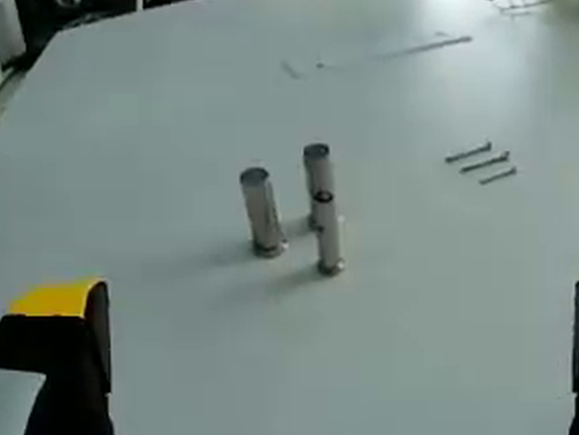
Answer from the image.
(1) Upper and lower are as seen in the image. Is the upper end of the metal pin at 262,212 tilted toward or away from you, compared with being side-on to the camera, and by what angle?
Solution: Toward by 40 deg
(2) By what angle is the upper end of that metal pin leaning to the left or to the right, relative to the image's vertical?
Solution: Left by 13 deg
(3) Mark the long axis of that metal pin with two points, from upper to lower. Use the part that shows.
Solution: 252,167 and 272,257
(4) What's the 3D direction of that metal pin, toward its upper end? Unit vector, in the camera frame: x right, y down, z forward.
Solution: x=-0.13, y=-0.75, z=-0.65
